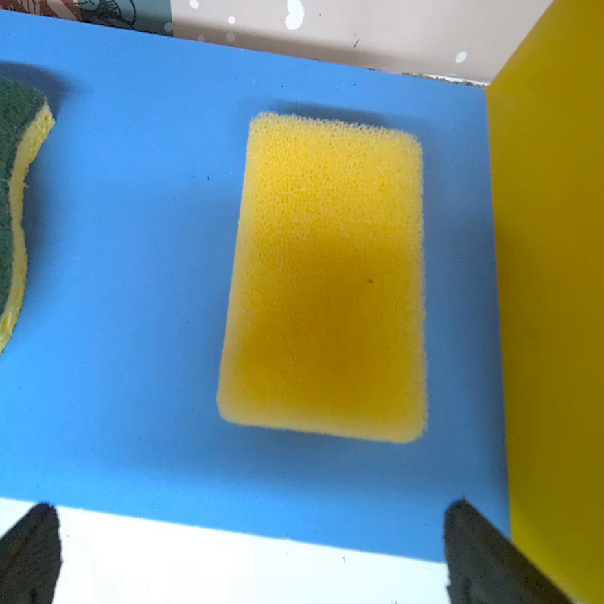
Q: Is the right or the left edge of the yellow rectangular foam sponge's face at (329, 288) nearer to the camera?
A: Left
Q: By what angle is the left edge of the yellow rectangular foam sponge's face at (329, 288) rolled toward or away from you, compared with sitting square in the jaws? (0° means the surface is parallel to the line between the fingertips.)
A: Toward by 3°
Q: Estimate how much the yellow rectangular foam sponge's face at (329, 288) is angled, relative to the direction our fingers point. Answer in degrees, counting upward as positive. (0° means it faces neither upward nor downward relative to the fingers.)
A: 45
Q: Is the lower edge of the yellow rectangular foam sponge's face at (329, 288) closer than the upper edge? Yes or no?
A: Yes
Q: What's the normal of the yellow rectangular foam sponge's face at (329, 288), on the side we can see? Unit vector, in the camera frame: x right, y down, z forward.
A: [0.16, -0.26, -0.95]
